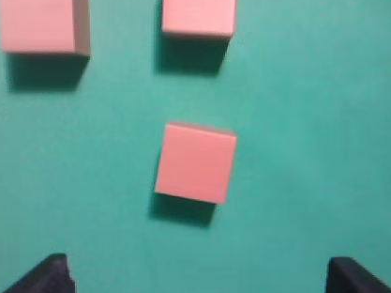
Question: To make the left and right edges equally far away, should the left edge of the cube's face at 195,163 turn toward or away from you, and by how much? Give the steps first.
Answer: Normal (right, down, forward): (-0.02, 0.10, -0.99)
Result: turn it 1° toward me

